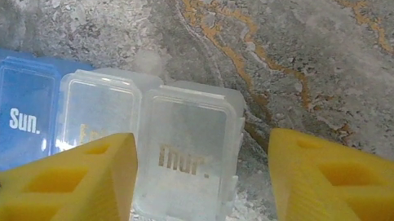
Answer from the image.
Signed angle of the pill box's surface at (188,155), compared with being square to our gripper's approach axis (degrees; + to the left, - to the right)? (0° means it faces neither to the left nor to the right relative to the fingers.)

16

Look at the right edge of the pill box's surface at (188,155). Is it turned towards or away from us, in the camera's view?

towards

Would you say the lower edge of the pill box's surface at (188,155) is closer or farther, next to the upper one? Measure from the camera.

farther

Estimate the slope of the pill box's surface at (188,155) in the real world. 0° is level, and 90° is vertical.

3 degrees

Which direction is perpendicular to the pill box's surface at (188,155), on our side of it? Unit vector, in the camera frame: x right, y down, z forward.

[-0.26, 0.29, -0.92]

